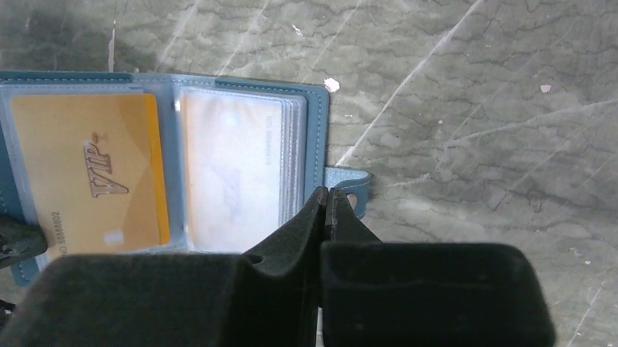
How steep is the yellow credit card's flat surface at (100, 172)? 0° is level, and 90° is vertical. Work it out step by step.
Normal (right, down, forward): x=0.40, y=0.35, z=-0.85
Up: x=-0.24, y=0.36, z=-0.90
Result: 37 degrees
